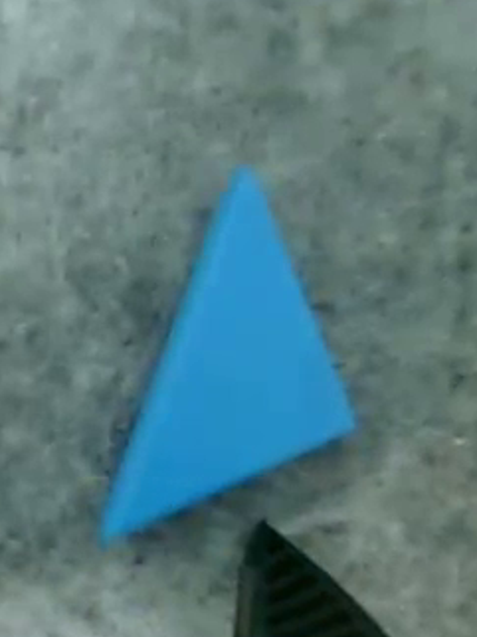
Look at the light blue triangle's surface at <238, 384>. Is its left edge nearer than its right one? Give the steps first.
Normal (right, down, forward): [0.17, 0.10, -0.98]
Result: Yes.
